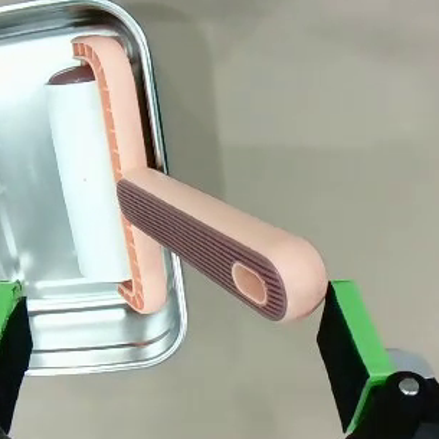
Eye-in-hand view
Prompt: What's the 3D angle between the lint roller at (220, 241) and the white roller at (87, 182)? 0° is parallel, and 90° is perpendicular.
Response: 83 degrees

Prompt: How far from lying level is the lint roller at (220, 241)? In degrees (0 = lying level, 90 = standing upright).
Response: 58 degrees

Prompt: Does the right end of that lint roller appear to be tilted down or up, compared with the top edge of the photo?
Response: down

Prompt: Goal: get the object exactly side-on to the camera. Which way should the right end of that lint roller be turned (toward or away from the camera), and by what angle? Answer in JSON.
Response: {"turn": "away", "degrees": 50}

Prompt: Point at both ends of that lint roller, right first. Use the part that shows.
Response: (322, 301) and (120, 180)

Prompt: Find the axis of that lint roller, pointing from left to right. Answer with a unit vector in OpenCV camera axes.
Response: (0.59, 0.32, -0.74)

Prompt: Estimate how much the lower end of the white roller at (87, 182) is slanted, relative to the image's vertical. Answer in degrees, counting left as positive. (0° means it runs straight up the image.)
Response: -10

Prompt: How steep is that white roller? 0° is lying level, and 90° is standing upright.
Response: 3 degrees

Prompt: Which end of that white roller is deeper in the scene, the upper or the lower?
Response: the lower end

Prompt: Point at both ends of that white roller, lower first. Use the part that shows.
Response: (106, 284) and (71, 80)

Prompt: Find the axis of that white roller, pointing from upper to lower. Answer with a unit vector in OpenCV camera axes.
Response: (0.11, 0.94, 0.33)

